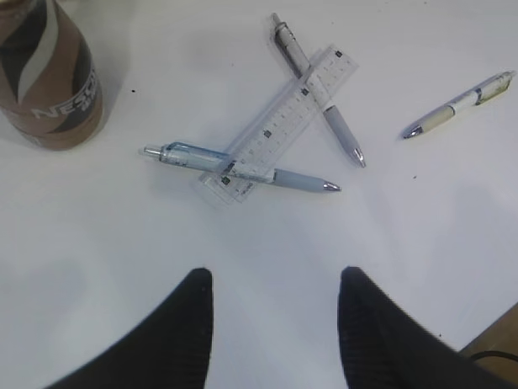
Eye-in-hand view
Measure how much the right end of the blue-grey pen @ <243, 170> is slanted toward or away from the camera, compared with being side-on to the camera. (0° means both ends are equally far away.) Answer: away from the camera by 6 deg
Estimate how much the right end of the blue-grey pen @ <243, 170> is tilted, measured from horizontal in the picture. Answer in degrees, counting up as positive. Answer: -13
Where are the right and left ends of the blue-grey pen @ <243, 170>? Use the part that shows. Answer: <340, 192> and <143, 146>
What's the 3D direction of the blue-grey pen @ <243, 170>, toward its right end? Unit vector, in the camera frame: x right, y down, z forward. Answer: (0.97, 0.22, 0.14)
